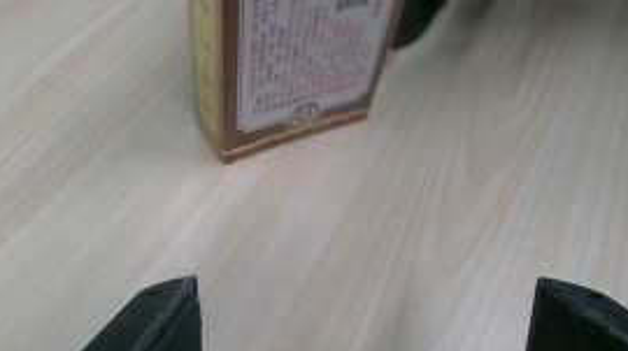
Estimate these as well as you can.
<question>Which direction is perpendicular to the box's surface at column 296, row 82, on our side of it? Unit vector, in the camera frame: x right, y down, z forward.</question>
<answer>[0.48, 0.65, -0.59]</answer>
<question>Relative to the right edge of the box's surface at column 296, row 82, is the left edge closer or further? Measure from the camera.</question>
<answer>Closer.</answer>
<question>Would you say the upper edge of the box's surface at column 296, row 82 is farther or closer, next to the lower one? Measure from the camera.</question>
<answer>Closer.</answer>
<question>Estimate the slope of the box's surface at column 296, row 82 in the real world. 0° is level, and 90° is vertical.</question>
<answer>85°.</answer>
